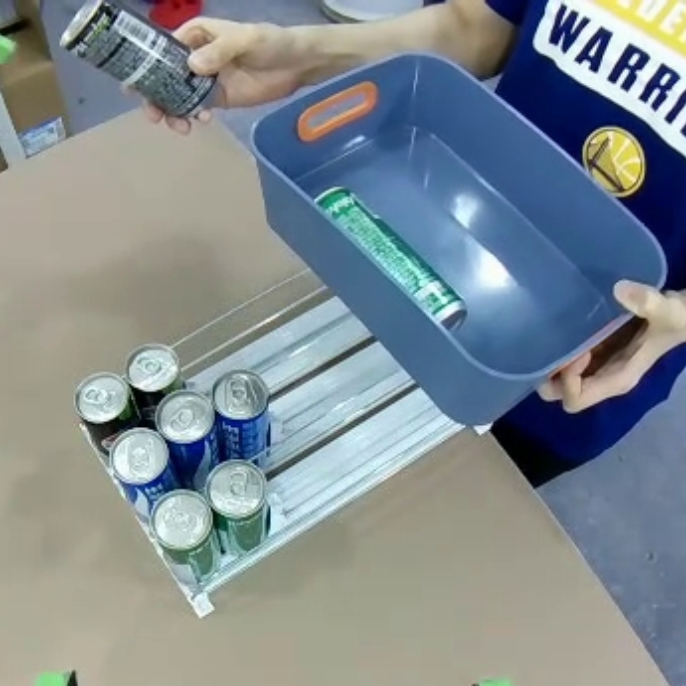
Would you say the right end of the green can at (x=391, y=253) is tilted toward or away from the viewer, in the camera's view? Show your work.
Ends: right (x=457, y=318); left (x=324, y=190)
Axis, left to right (right, down, forward): [0.66, 0.70, -0.28]
Result: Toward
